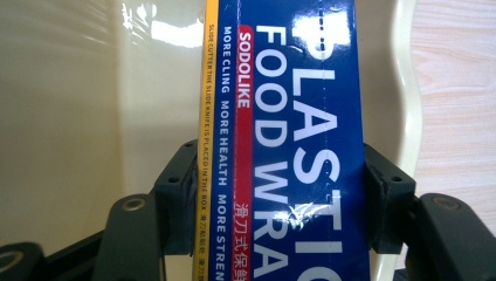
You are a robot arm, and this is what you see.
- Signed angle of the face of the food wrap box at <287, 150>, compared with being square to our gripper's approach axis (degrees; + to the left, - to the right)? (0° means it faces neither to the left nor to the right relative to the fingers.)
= -3
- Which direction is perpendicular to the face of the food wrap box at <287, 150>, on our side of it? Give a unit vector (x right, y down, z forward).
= [0.04, -0.12, -0.99]
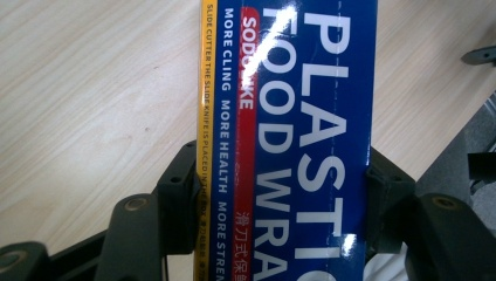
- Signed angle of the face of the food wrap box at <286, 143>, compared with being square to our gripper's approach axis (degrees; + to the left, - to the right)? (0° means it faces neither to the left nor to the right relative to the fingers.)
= -4
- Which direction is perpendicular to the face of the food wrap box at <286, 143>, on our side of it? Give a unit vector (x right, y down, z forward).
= [0.07, 0.04, -1.00]
